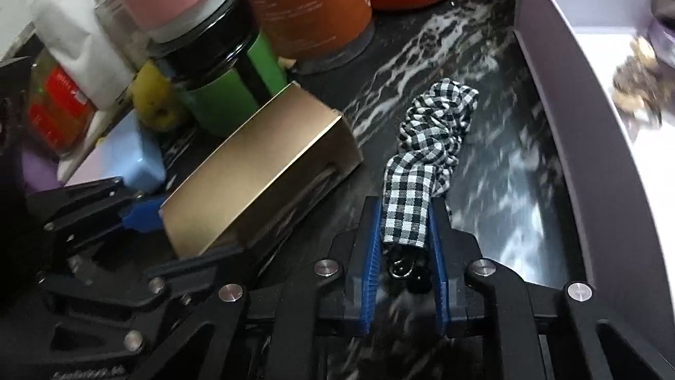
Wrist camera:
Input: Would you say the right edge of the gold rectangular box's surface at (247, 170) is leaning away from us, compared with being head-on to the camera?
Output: no
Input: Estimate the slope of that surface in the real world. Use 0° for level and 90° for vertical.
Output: 1°
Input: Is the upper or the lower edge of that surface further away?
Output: upper
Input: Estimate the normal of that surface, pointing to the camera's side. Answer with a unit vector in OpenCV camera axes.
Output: [-0.31, -0.41, -0.86]
